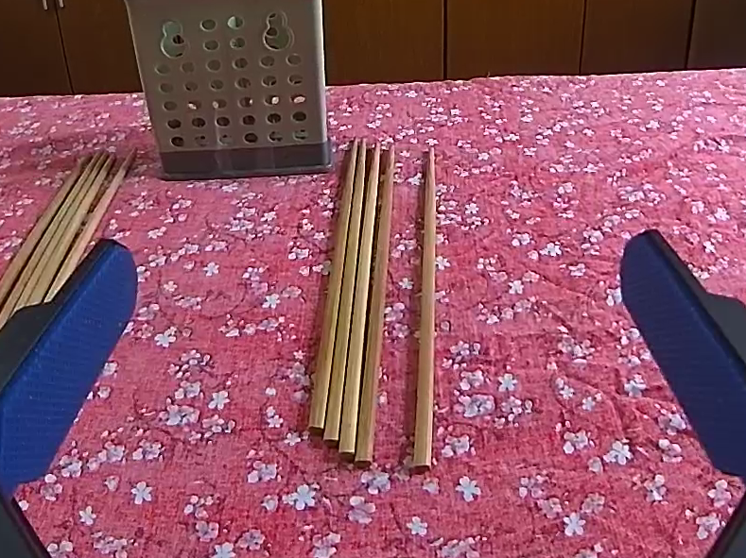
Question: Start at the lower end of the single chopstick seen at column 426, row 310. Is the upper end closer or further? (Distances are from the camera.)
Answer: further

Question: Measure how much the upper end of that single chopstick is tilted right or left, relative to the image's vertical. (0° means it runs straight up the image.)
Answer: 1 degree right

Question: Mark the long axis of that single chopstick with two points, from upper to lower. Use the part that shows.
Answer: column 428, row 149 and column 421, row 469

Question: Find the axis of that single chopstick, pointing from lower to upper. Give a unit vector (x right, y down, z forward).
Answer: [0.09, -0.67, 0.74]

